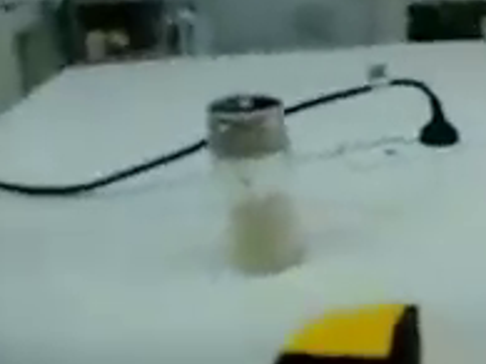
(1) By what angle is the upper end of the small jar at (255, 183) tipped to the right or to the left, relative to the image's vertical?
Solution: 9 deg left.
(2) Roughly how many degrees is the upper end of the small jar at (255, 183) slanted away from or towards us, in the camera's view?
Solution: 24 deg towards.
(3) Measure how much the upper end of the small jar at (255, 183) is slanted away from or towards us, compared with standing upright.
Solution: 1 deg towards.
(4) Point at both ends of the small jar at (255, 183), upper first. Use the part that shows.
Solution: (244, 94) and (273, 271)
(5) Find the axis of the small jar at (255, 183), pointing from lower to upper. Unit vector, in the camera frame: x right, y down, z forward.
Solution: x=-0.14, y=-0.91, z=-0.38
